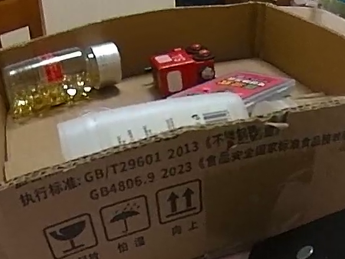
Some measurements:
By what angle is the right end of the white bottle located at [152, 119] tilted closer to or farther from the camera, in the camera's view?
Farther from the camera by 15°.
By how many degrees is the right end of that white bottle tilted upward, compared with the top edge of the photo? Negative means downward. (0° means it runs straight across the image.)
12
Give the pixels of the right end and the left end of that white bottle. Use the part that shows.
[246, 103] and [60, 142]
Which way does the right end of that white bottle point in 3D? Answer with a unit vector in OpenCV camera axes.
x=0.94, y=-0.19, z=0.29
